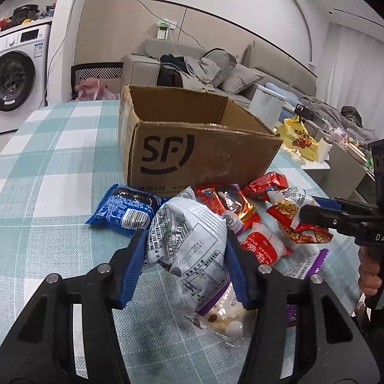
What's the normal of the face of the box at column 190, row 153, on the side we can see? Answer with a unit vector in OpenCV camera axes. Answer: [0.33, 0.71, -0.62]
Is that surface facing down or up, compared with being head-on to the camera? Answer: Down
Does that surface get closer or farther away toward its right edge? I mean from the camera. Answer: Farther away
